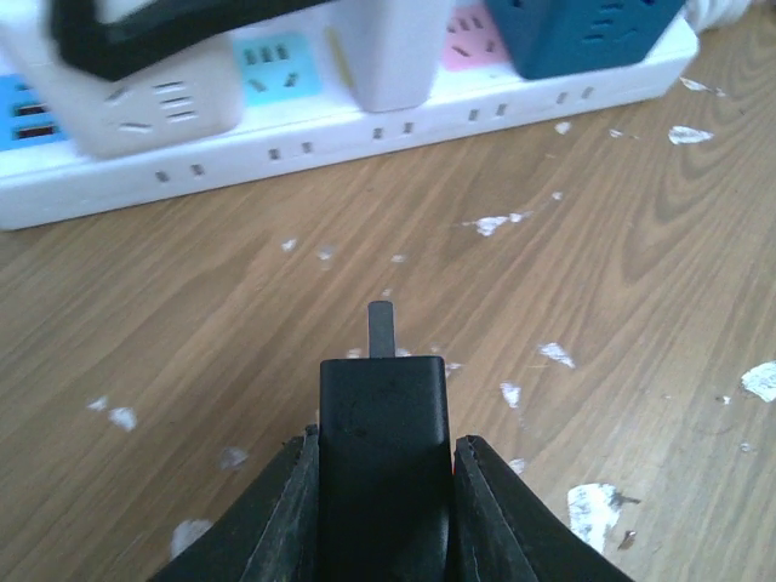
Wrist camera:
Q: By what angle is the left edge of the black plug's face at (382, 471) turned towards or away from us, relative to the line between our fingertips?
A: 2 degrees towards us
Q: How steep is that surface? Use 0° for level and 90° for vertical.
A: 4 degrees
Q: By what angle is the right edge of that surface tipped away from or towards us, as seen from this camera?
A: 1 degree away from us
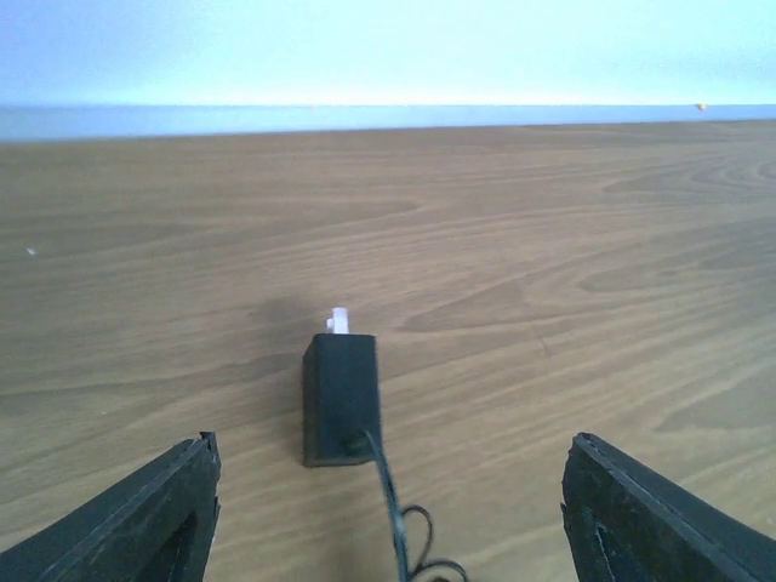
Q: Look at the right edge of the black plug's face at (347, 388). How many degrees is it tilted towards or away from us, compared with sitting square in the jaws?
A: 17 degrees away from us
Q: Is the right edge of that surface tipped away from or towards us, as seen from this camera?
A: away from us
